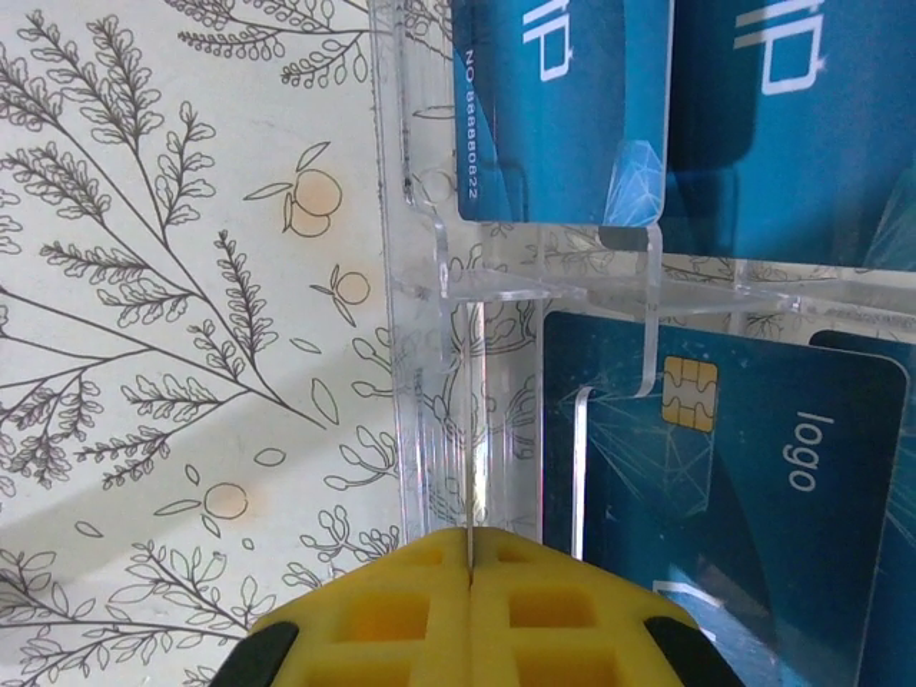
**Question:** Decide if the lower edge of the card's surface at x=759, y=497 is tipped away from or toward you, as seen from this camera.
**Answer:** Away.

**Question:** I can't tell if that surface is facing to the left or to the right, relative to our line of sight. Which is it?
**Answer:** Left.

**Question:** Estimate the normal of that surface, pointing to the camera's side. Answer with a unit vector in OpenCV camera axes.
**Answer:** [-0.71, 0.18, -0.68]

